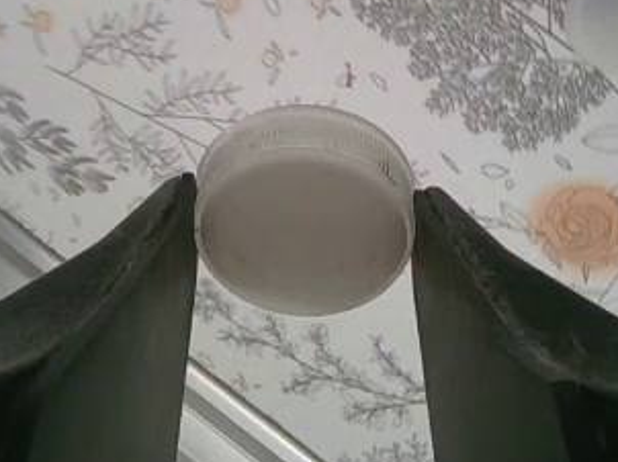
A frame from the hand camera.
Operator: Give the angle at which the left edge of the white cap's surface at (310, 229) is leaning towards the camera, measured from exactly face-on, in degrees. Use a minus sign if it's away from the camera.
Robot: -1
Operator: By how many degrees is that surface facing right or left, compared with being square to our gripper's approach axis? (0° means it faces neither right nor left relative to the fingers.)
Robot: 0°
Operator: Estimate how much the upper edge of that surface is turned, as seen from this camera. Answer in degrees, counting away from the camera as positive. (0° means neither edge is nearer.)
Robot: -40
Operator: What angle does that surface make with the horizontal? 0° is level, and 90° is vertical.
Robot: 31°
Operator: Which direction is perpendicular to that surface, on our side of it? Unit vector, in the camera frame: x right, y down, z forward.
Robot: (-0.01, 0.64, -0.77)
